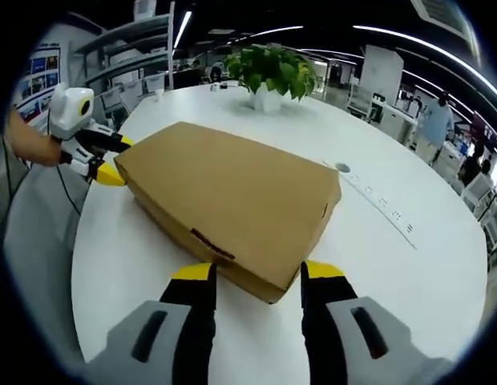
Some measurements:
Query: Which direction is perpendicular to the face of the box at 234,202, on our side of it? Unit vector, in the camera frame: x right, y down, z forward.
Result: (0.00, -0.72, -0.69)
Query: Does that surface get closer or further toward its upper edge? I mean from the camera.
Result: Further.
